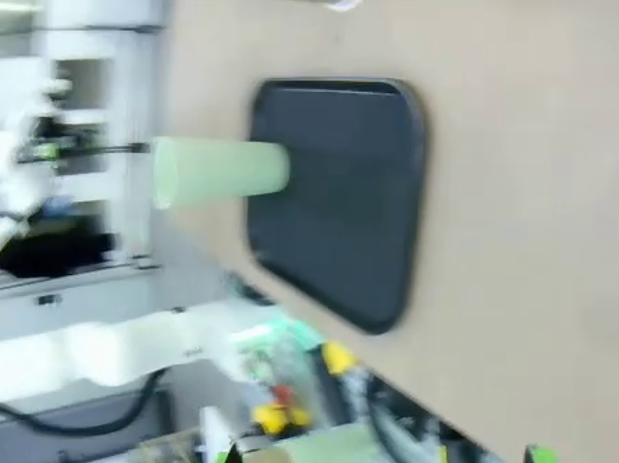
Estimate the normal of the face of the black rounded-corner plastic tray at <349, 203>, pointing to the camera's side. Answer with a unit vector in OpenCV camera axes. x=-0.84, y=0.10, z=-0.53
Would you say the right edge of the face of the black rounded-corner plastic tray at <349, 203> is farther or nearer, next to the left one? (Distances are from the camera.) nearer
